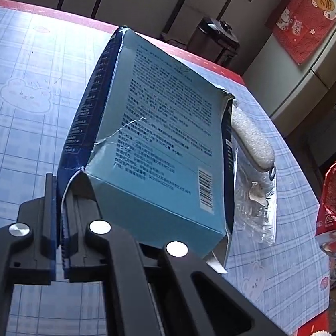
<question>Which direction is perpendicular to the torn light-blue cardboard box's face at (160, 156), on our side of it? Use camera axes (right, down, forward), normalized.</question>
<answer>x=0.71, y=-0.33, z=-0.63</answer>
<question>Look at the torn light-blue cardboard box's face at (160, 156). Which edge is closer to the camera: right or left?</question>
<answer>the left edge</answer>
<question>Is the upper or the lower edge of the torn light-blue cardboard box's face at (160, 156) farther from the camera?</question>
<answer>the upper edge</answer>
